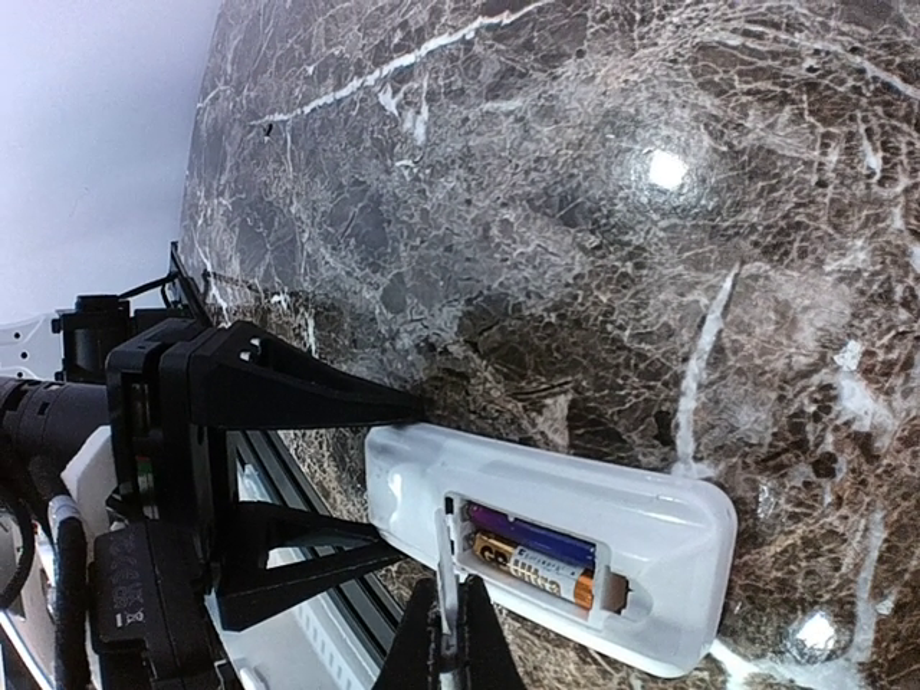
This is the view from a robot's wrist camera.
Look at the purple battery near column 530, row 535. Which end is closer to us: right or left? The right end.
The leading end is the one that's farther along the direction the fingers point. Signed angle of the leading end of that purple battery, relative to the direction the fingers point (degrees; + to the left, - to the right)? 45
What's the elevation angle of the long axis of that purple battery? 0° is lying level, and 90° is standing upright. 2 degrees.
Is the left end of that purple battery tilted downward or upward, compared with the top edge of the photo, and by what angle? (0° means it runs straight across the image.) 20 degrees upward.
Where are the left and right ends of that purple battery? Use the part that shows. column 464, row 510 and column 597, row 558
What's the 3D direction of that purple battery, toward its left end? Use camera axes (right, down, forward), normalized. (-0.69, -0.05, 0.72)
